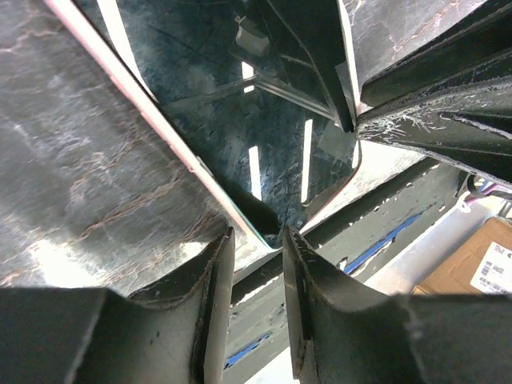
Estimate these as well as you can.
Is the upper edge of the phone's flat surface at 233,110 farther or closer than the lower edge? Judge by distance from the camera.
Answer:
Closer
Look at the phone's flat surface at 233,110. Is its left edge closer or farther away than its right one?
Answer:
Closer
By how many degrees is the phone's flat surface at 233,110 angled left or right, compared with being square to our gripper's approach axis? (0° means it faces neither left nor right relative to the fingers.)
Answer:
38° right
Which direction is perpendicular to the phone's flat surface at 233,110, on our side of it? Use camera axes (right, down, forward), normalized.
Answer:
(0.59, 0.46, -0.66)
